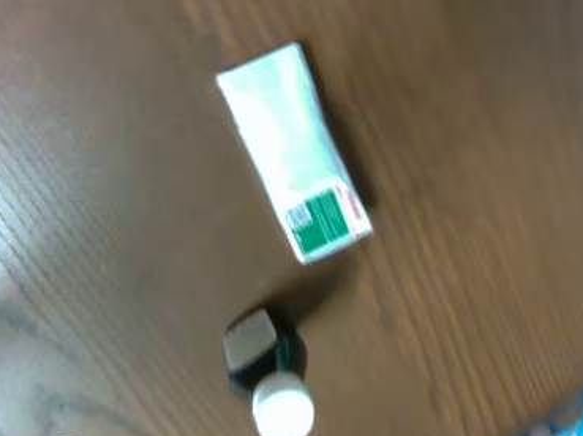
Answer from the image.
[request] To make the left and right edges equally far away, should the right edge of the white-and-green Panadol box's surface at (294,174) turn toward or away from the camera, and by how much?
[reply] Turn it toward the camera by 8°
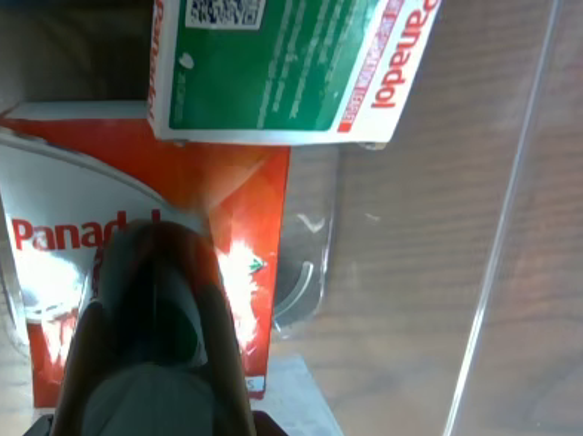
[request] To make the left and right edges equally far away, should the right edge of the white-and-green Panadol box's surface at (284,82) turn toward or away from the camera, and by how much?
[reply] Turn it toward the camera by 16°
